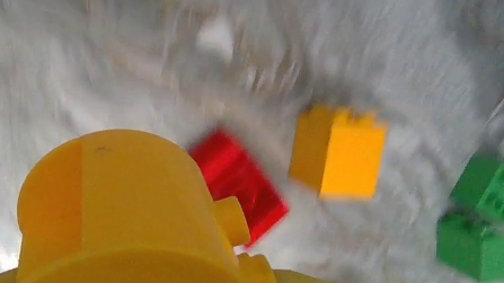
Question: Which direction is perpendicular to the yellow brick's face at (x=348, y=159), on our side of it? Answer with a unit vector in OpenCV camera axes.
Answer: [0.42, 0.19, -0.89]

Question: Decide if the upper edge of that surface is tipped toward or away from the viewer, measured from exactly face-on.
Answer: toward

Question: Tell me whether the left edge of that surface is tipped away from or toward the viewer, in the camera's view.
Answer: toward

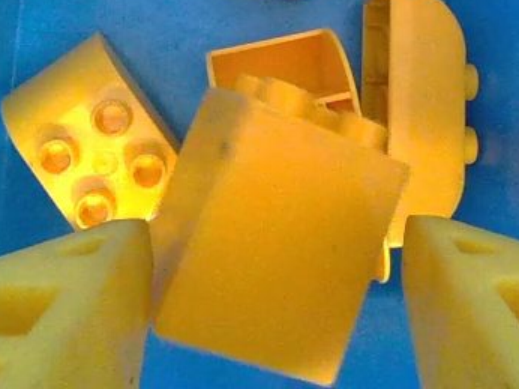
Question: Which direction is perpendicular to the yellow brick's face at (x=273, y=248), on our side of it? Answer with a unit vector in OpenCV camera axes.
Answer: [0.09, 0.22, -0.97]

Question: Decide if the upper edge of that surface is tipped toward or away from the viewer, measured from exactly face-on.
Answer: toward

